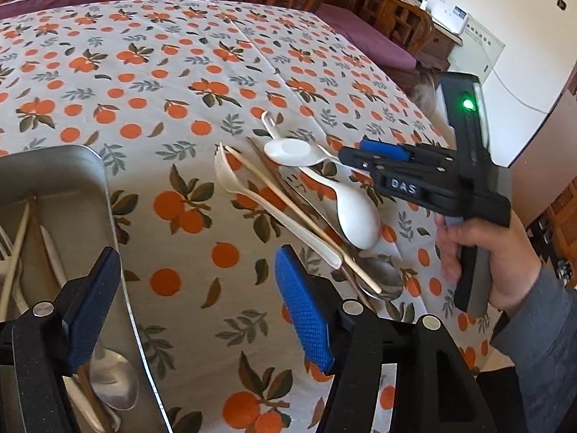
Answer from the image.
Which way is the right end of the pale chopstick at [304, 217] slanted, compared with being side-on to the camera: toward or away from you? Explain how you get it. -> Ends: right [380, 293]; left [225, 144]
Axis, left to right (right, down, forward): [0.71, 0.68, -0.18]
Result: toward
